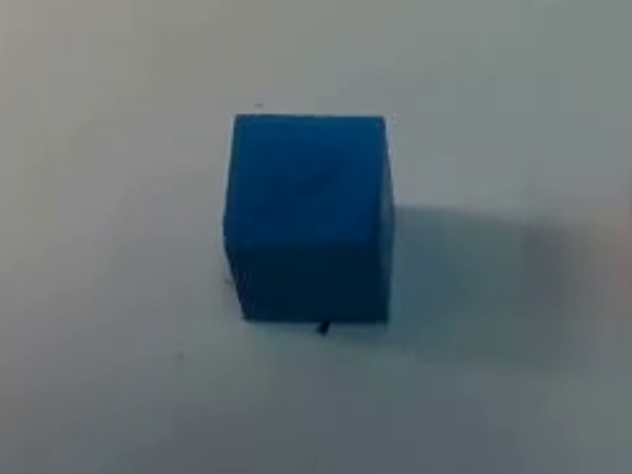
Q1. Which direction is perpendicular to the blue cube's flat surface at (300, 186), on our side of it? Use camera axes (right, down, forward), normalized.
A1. x=-0.09, y=-0.54, z=-0.84

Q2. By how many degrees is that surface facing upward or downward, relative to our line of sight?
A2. up by 35 degrees

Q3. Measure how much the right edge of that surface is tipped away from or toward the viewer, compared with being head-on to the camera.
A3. toward by 7 degrees

